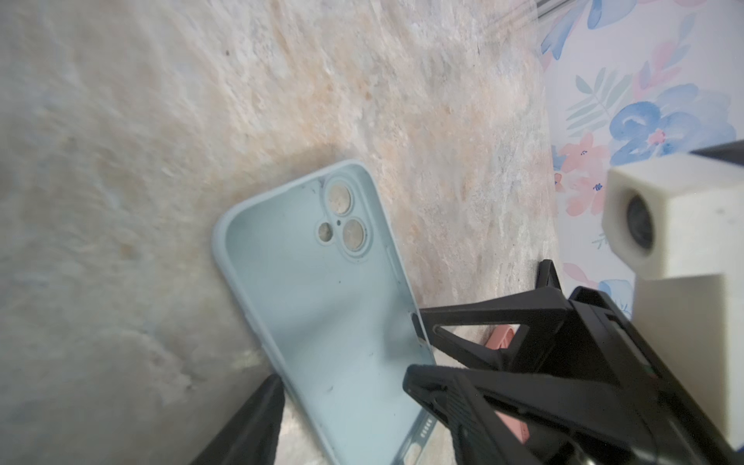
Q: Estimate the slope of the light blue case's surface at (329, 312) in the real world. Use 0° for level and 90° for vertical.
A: 1 degree
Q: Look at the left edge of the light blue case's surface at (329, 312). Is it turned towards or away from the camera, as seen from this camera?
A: Towards the camera
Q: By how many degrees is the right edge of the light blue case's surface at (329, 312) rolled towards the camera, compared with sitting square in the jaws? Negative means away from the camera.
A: -43
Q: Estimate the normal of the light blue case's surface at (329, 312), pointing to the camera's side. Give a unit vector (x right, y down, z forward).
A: (0.71, -0.06, -0.70)
